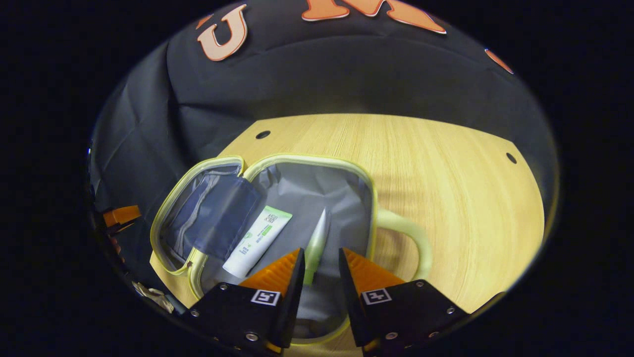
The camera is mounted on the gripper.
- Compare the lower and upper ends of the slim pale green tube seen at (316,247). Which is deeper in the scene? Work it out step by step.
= Ends: upper (326,207); lower (305,286)
Axis, lower to upper (right, down, forward): x=0.21, y=-0.76, z=0.61
Result: Upper
